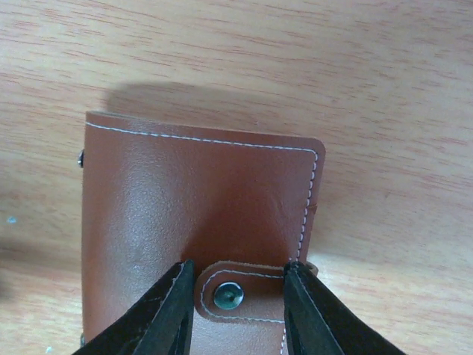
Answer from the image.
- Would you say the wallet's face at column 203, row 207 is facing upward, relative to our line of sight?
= no
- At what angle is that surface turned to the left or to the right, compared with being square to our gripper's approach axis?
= 1° right
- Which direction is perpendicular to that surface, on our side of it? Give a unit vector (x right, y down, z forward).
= (0.00, 0.20, -0.98)
